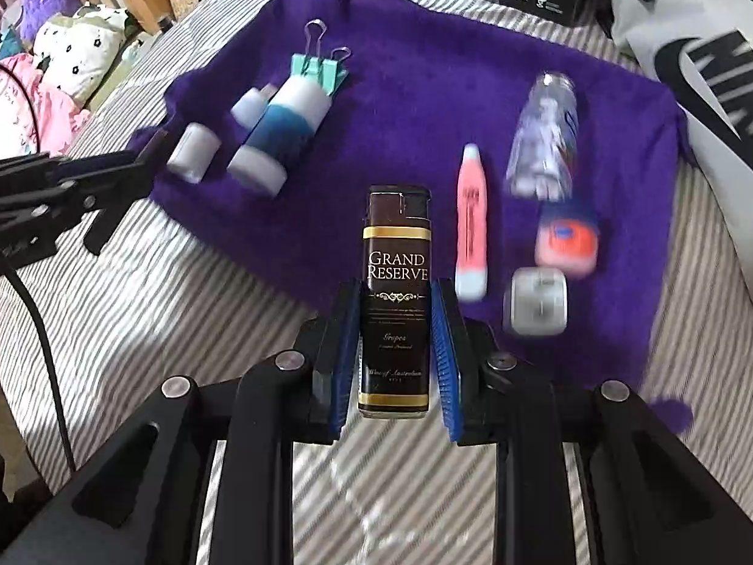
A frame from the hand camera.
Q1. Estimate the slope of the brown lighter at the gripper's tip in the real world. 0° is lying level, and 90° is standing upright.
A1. 8 degrees

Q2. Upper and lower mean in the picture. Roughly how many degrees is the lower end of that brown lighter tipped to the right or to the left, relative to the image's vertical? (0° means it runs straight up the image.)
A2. 0 degrees

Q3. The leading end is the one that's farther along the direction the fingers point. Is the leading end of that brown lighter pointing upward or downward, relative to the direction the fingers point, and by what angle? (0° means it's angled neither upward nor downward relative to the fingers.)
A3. 55 degrees upward

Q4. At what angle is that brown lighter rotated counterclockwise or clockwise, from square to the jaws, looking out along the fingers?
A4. 0 degrees

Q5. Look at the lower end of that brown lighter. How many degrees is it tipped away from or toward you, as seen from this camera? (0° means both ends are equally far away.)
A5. 4 degrees toward me

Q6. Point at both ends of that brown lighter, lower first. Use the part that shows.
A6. (x=395, y=419) and (x=397, y=185)

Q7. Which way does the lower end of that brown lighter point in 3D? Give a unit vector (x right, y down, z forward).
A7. (-0.02, 0.99, -0.12)

